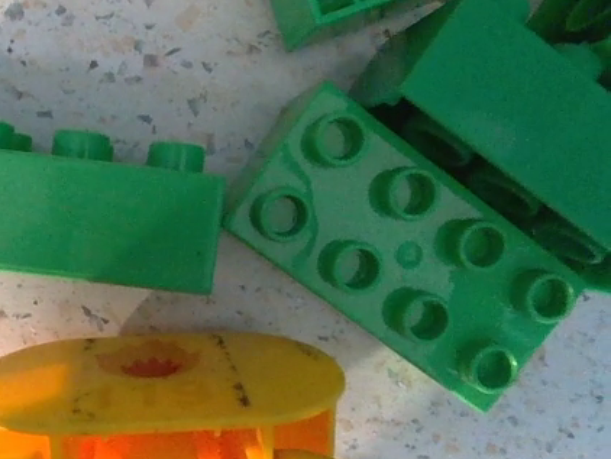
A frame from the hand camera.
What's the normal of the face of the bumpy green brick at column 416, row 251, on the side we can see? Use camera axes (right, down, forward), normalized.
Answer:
[0.25, 0.09, -0.96]
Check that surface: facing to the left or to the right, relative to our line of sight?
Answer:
To the right
